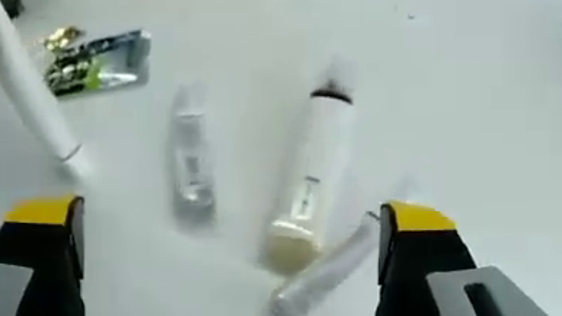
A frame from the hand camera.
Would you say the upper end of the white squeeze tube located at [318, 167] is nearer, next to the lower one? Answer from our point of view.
No.
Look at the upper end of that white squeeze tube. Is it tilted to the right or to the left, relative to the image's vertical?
Right.
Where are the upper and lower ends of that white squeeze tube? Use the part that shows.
[341, 58] and [284, 272]
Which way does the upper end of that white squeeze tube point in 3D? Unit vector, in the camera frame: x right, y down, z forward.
(0.28, -0.80, 0.54)
